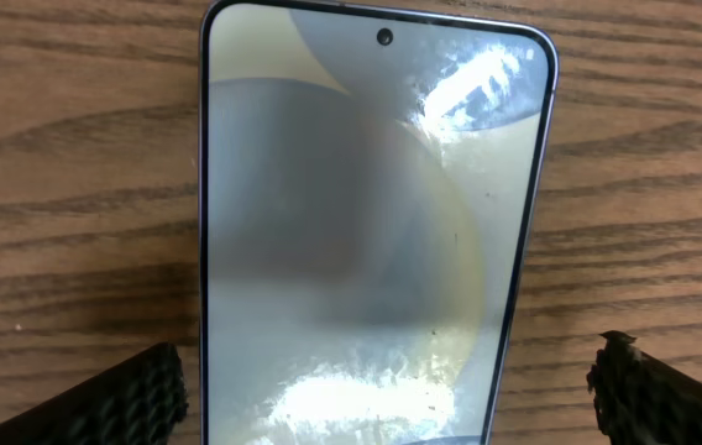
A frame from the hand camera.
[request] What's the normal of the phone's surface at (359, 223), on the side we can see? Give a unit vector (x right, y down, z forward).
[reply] [-0.01, 0.22, -0.97]
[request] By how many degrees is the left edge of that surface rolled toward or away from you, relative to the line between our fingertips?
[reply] Toward by 3°.
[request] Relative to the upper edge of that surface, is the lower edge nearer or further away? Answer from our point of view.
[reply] Further away.
